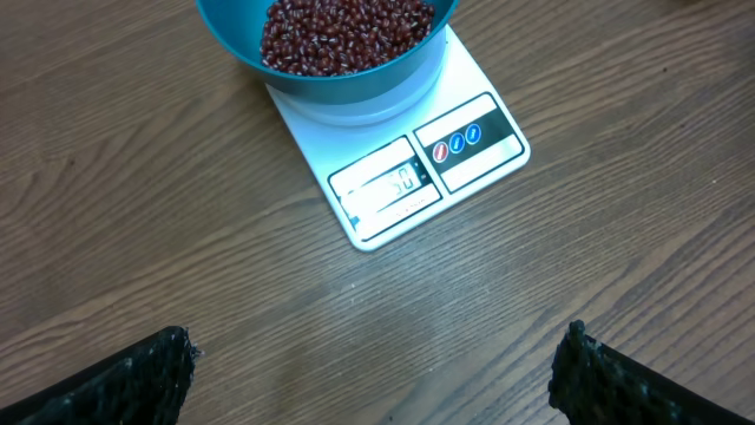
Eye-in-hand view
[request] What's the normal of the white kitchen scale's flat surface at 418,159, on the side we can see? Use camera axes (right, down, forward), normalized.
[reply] (0.01, -0.16, -0.99)
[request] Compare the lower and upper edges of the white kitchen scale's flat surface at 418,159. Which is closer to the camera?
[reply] lower
